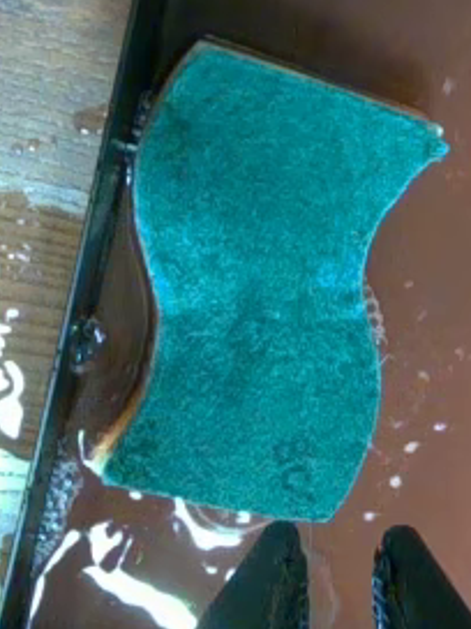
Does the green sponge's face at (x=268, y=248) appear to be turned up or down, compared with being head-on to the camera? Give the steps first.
Normal (right, down, forward): (0.08, 0.28, -0.96)
Result: Down.
